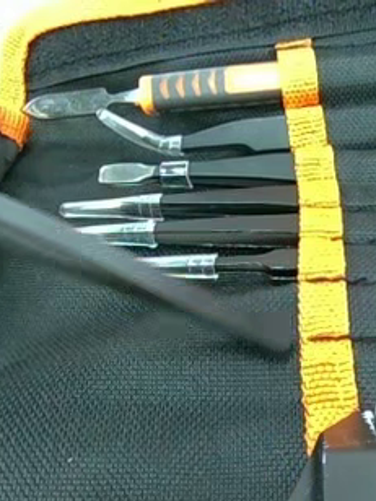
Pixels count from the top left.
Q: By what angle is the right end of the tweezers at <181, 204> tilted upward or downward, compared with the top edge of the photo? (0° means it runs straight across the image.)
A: 3° up.
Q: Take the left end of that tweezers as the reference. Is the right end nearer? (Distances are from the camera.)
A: Yes.
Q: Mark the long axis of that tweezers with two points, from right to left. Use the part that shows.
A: <297, 198> and <59, 212>
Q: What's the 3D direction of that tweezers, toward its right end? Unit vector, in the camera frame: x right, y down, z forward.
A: (0.97, -0.07, -0.24)
